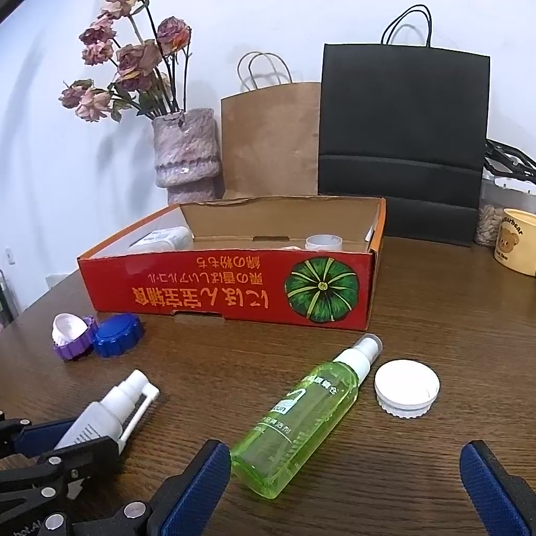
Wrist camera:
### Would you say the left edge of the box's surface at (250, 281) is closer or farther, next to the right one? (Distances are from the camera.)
Farther.

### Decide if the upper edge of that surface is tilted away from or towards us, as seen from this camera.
Towards us.

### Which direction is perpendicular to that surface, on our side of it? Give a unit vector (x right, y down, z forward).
[-0.33, 0.44, -0.84]

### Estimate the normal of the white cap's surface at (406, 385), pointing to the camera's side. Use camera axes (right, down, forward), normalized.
[-0.12, -0.90, -0.41]

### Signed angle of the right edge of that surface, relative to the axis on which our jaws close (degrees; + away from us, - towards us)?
0

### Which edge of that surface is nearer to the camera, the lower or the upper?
The lower edge.

